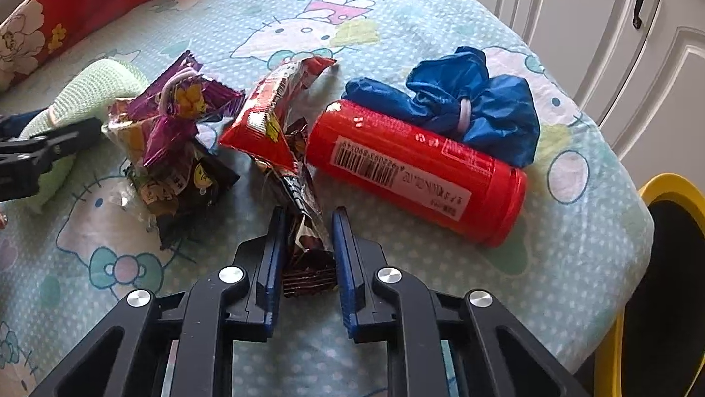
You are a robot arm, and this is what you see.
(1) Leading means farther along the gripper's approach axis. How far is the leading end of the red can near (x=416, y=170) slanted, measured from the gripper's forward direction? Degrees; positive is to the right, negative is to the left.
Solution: -58
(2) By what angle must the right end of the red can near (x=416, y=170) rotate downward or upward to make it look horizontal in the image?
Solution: Turn it upward by 24°.
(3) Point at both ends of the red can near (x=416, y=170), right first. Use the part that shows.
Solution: (x=517, y=215) and (x=313, y=125)
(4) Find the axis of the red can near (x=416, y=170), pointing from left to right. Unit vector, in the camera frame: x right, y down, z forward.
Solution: [0.87, 0.44, -0.24]
